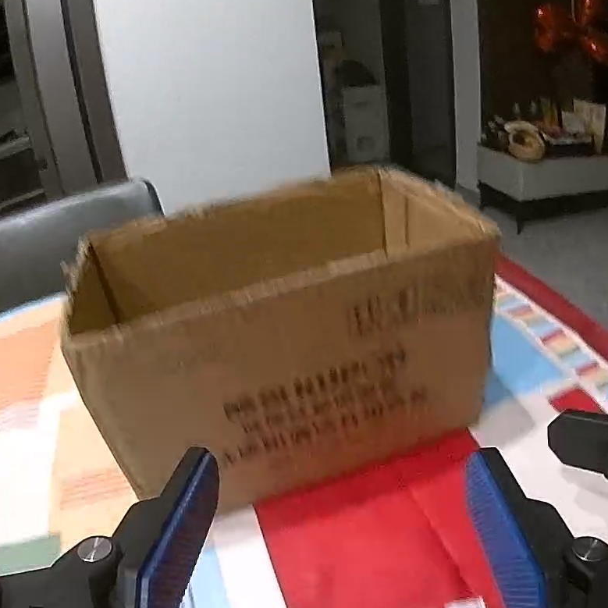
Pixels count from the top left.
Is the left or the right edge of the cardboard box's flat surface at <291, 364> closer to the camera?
Left

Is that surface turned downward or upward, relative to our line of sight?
Down

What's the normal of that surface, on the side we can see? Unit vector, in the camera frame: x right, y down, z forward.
[0.29, 0.47, -0.83]

